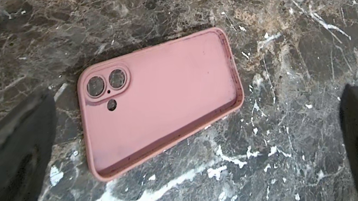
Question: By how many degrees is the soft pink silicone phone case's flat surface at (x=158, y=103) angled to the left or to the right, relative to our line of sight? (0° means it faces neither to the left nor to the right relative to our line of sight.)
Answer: right by 24 deg

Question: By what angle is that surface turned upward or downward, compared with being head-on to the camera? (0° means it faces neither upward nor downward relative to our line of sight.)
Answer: up by 2 deg

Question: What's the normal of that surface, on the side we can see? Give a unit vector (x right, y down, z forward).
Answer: [0.46, -0.04, -0.89]

